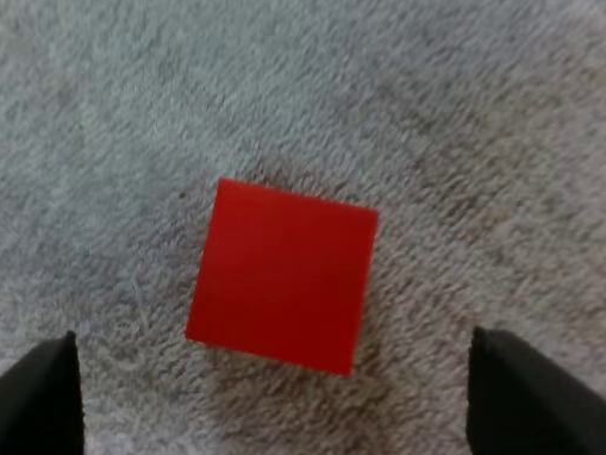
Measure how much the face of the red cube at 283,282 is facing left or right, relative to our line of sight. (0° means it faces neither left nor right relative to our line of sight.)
left by 1°
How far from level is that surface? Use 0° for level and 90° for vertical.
4°
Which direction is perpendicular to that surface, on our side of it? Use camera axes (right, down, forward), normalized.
(0.01, -0.12, -0.99)
